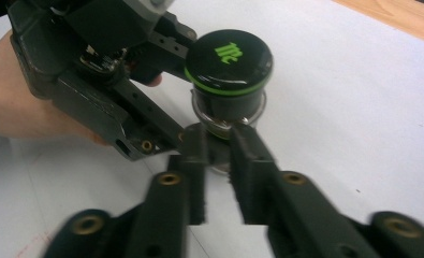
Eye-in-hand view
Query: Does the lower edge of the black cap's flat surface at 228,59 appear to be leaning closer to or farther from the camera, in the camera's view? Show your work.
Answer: Normal (right, down, forward): x=-0.06, y=-0.49, z=-0.87
Result: Closer to the camera.
